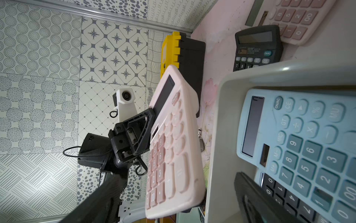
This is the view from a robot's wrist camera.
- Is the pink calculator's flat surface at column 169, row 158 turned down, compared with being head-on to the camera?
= no
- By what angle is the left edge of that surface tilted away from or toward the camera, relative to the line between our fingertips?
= 62° away
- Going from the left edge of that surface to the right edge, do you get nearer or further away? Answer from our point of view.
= nearer
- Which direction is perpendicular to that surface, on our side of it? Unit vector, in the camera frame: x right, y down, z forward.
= x=-0.88, y=-0.25, z=-0.40
